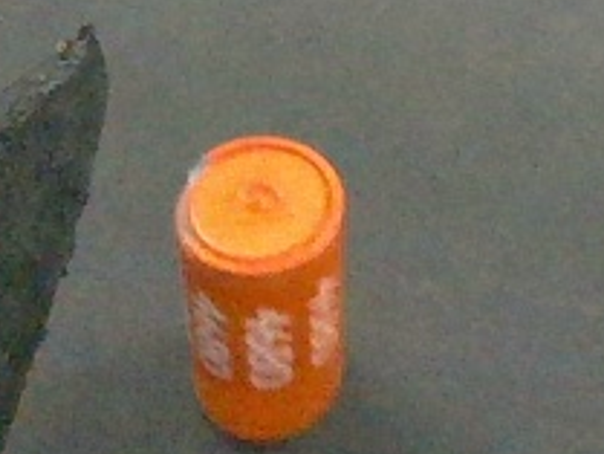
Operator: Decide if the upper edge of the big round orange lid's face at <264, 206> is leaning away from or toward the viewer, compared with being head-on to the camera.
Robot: Away.
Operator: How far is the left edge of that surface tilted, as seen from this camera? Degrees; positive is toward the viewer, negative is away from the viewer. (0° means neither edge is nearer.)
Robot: -2
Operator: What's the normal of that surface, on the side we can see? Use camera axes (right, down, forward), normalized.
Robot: (-0.01, -0.64, -0.77)
